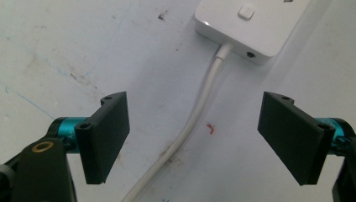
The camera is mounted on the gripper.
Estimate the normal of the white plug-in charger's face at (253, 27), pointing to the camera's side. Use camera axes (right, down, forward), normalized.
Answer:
x=-0.13, y=-0.07, z=-0.99
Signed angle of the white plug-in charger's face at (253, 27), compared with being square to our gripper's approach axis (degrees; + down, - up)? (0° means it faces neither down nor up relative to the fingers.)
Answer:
-21
